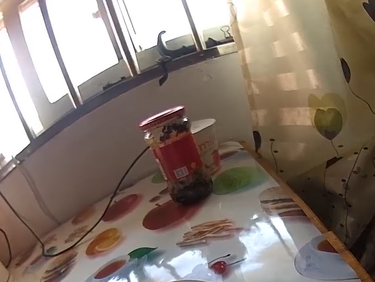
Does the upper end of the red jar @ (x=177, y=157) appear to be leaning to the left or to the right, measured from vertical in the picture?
to the left
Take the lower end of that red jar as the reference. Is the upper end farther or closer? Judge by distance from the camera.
closer
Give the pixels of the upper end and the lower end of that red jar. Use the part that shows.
(x=159, y=112) and (x=196, y=202)
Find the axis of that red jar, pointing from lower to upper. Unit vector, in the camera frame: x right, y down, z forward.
[-0.35, -0.92, -0.18]
